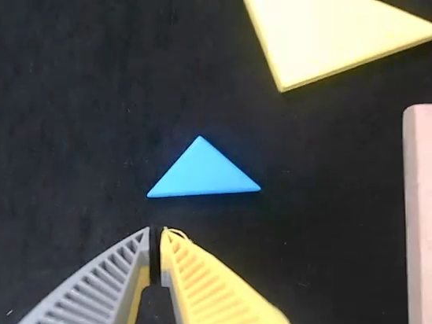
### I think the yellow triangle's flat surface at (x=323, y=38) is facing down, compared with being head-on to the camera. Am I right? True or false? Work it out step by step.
Normal (right, down, forward): x=0.04, y=-0.18, z=-0.98
Result: false

